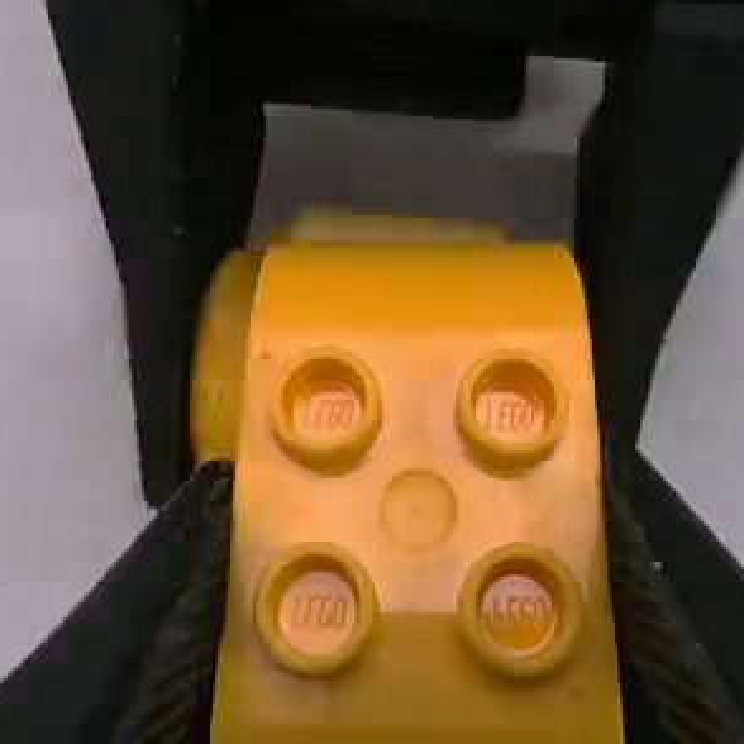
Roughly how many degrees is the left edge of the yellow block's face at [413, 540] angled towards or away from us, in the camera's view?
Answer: 0°.
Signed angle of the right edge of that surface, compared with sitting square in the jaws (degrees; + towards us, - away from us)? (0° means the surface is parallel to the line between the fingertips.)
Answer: 0
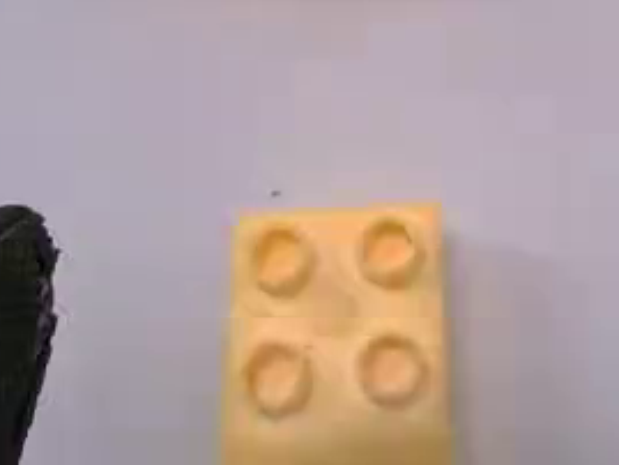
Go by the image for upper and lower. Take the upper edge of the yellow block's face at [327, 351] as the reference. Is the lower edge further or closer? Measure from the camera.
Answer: Closer.
